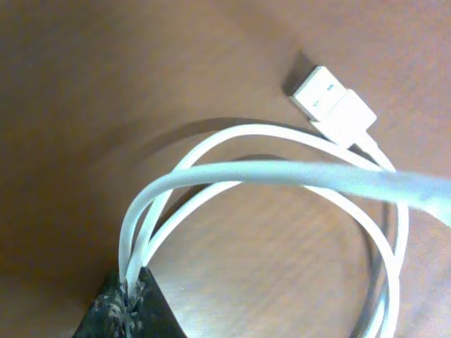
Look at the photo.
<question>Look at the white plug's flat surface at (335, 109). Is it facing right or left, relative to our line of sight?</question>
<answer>Right</answer>
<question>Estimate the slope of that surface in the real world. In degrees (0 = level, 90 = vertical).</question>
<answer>1 degree</answer>
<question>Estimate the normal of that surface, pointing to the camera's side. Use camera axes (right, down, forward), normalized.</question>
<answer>x=0.52, y=0.06, z=-0.85</answer>
